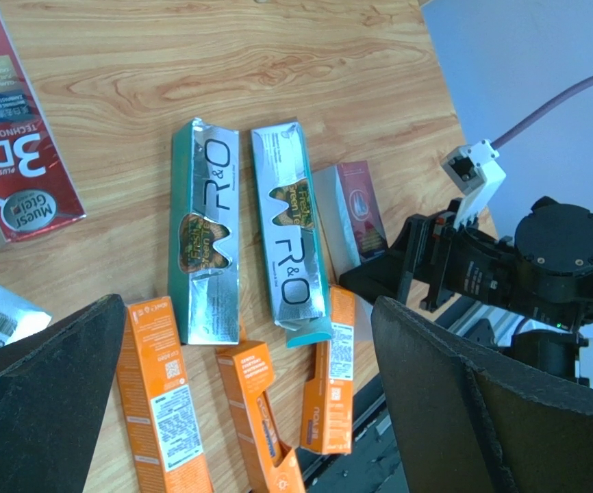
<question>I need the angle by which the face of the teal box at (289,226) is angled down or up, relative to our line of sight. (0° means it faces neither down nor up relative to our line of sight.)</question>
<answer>up by 9 deg</answer>
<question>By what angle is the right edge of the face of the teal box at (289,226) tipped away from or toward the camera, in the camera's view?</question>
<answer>0 deg</answer>
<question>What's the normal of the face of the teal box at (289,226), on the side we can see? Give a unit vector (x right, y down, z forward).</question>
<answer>x=0.01, y=-0.11, z=-0.99</answer>
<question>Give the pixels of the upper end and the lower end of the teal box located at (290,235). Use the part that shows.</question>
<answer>(275,124) and (304,344)</answer>
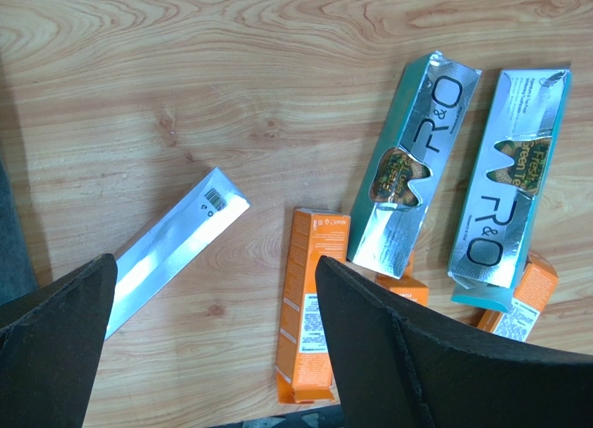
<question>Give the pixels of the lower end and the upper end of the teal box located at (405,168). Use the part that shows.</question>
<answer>(368,268) and (447,53)</answer>
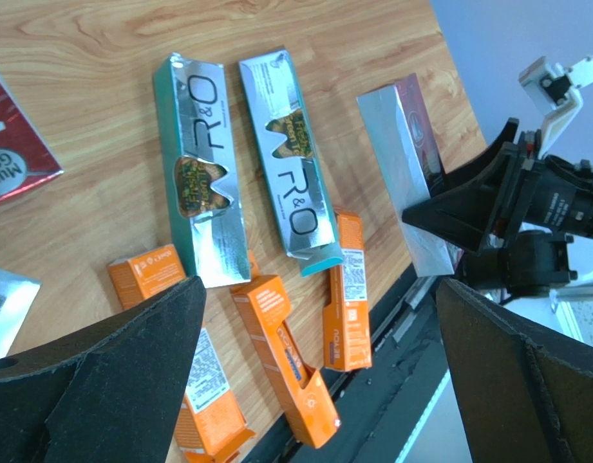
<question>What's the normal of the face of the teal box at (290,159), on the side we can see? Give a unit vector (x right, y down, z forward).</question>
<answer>x=-0.02, y=0.01, z=-1.00</answer>
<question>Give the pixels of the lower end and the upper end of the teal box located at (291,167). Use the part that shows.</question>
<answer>(320,271) and (259,55)</answer>
